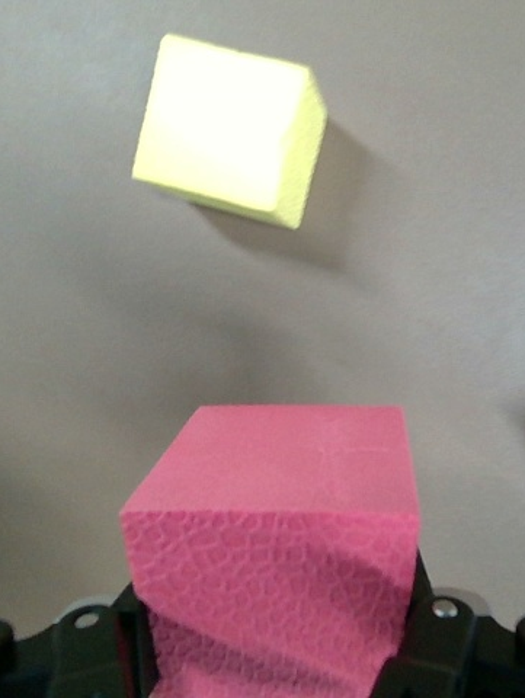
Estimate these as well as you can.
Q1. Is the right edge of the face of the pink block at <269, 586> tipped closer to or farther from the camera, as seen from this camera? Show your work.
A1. Normal (right, down, forward): [-0.14, 0.30, -0.94]
Result: Closer

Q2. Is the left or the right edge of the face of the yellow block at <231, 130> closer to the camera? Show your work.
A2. Normal (right, down, forward): [-0.25, 0.08, -0.97]
Result: Right

